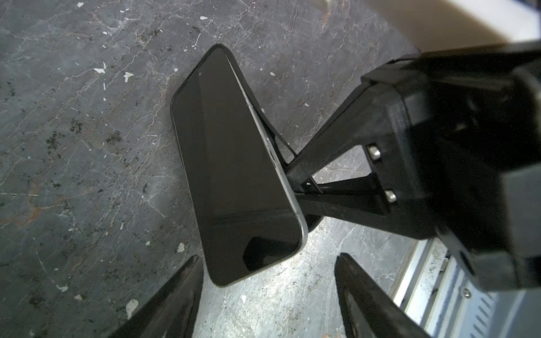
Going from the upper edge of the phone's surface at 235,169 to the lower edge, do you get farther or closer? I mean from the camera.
Closer.
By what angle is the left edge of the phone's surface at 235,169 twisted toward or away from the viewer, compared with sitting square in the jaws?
33 degrees away.
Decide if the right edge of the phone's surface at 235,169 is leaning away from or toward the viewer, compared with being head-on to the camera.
Toward.
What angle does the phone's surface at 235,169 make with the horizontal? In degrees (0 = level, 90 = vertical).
47 degrees.
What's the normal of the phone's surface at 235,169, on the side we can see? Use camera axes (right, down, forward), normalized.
x=-0.54, y=-0.10, z=-0.84
